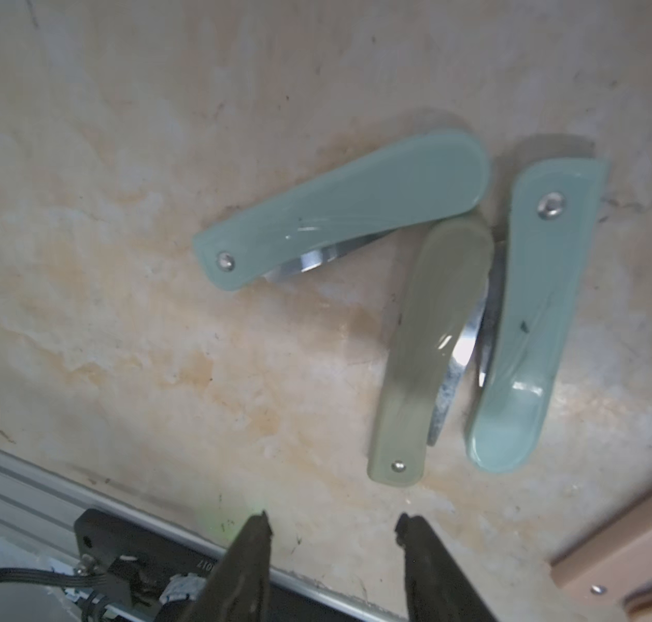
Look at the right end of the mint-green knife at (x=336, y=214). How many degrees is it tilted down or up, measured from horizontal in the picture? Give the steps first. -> Ends: right (x=486, y=150); left (x=202, y=271)
Result: 23° up
